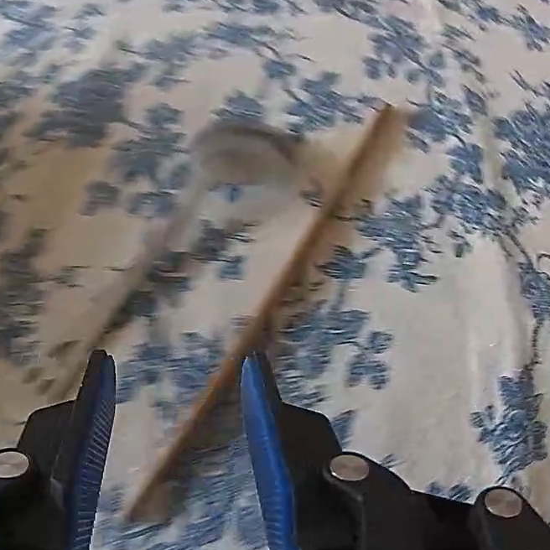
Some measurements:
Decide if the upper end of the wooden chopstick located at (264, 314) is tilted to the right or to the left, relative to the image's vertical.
right
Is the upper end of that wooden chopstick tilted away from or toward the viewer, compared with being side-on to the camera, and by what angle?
29 degrees away
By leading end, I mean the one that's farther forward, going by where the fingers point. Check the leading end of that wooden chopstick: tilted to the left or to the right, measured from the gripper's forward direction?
right
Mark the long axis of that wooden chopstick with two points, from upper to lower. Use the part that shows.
(388, 103) and (125, 516)
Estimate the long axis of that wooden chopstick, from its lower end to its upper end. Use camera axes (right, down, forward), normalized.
x=0.48, y=-0.75, z=0.46
